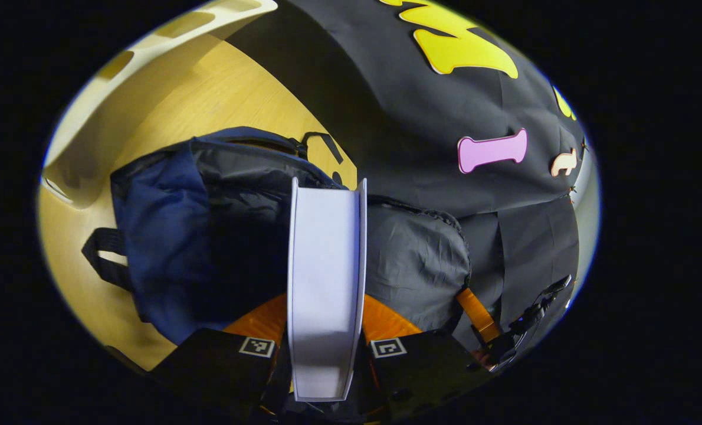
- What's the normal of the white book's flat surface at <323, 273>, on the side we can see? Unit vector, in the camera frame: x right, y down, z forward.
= x=0.19, y=-0.16, z=-0.97
